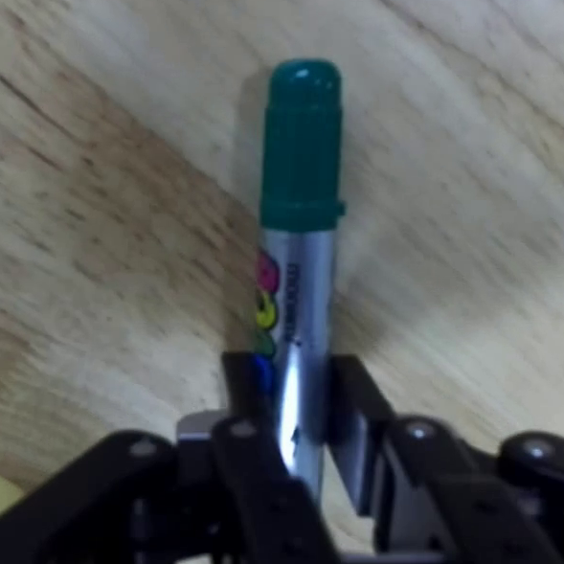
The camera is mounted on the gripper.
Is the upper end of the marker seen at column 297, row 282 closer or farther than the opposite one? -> Closer
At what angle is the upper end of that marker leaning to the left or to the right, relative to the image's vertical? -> 2 degrees right
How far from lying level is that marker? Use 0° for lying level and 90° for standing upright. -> 6 degrees
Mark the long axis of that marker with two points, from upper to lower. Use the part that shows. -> column 304, row 59 and column 290, row 497
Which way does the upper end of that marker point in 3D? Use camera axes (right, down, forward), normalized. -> (0.02, -0.98, -0.22)
